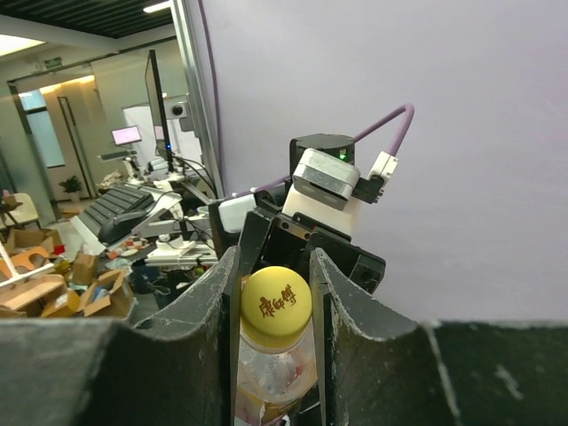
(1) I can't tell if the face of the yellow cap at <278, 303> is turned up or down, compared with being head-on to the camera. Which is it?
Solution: Up.
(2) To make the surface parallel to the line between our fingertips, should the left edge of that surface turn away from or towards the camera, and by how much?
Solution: Turn it away from the camera by 7°.
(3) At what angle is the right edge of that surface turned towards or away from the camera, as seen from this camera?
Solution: Away by 7°.
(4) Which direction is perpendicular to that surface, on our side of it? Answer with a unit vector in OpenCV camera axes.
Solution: [0.13, -0.41, -0.90]
